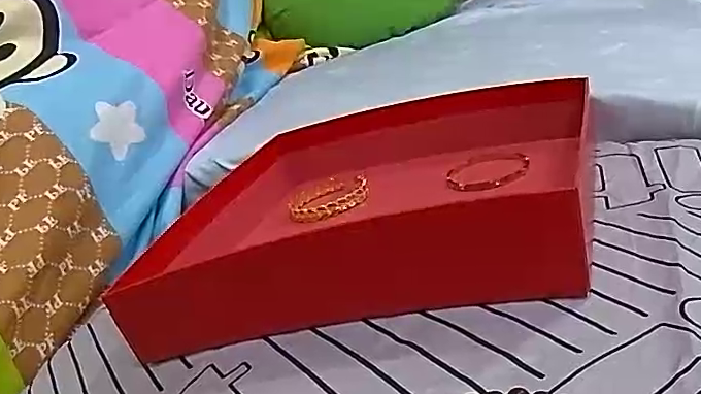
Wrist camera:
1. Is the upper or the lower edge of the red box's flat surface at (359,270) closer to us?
Upper
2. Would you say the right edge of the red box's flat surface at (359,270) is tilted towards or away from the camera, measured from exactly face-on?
Towards
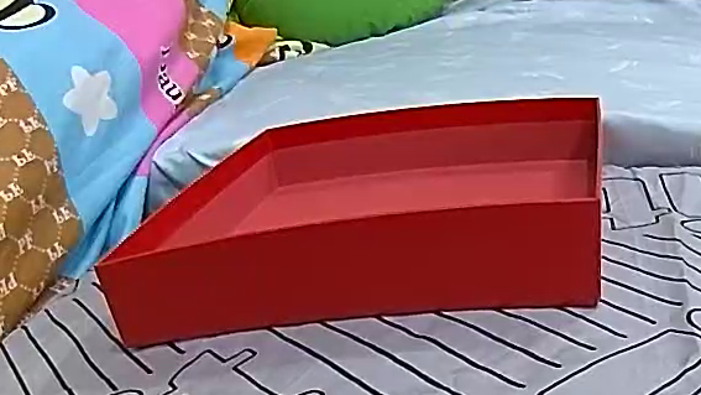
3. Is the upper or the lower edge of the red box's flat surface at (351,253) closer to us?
Upper
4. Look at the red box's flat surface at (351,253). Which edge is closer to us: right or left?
Right
